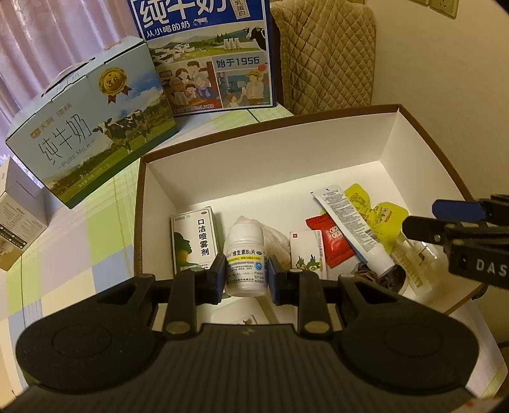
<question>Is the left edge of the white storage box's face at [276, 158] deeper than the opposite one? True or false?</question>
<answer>False</answer>
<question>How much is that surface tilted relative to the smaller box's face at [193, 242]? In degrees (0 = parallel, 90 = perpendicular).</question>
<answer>89°</answer>
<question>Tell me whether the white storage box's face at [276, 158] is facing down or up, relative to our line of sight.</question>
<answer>Down</answer>
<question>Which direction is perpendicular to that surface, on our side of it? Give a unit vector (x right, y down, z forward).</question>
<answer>x=0.22, y=0.82, z=-0.53</answer>
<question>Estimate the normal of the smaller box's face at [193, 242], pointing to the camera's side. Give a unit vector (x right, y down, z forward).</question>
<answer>x=-0.07, y=-0.51, z=-0.86</answer>
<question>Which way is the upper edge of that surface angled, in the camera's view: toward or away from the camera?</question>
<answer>Away</answer>
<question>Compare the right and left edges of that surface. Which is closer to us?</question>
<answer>Right</answer>
